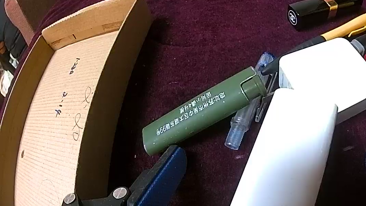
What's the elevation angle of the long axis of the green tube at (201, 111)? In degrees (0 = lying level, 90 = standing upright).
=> 9°
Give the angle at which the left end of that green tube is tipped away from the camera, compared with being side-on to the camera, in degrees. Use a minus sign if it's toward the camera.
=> 16
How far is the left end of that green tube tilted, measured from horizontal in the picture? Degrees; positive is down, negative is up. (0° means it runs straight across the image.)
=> 30
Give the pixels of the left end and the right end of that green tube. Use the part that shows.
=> (143, 146) and (260, 77)
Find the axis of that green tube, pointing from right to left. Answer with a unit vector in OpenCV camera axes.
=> (-0.82, 0.49, 0.30)
